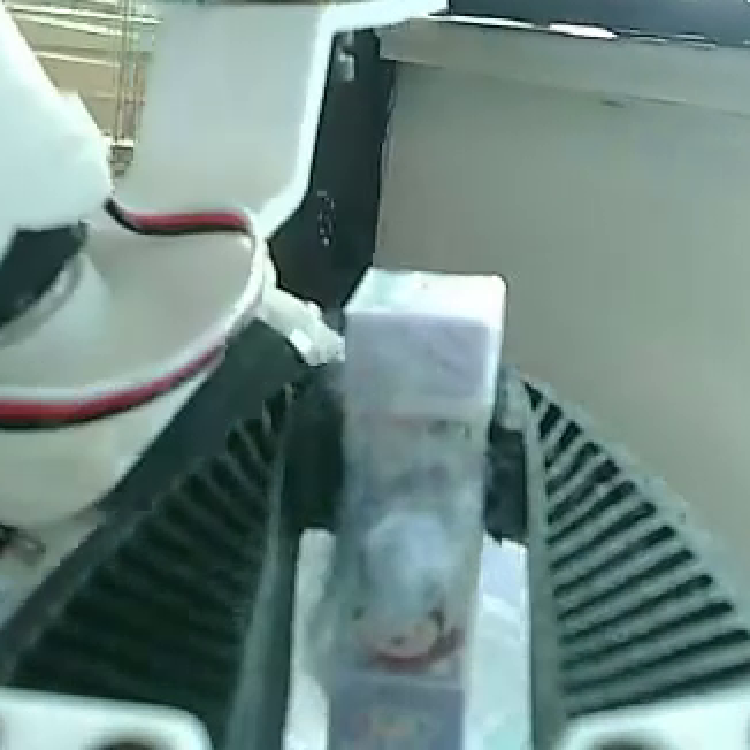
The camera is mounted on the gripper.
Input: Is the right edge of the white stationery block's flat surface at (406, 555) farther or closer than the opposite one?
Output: Closer.
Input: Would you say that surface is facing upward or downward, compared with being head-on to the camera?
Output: Downward.
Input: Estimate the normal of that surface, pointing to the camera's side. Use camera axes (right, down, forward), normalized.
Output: x=-0.22, y=0.30, z=-0.93
